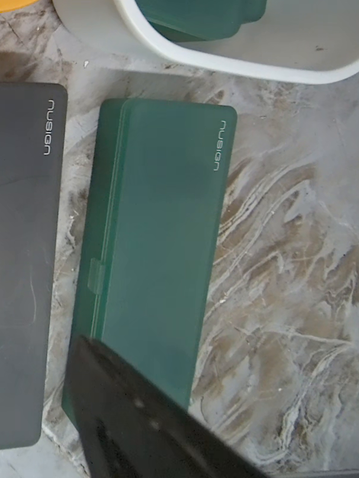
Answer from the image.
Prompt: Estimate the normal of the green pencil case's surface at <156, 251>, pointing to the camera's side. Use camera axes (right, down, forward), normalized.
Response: (0.70, 0.29, -0.66)

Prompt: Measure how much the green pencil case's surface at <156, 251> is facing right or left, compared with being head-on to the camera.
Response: 45° right

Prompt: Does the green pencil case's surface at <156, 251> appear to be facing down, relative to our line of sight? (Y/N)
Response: Y

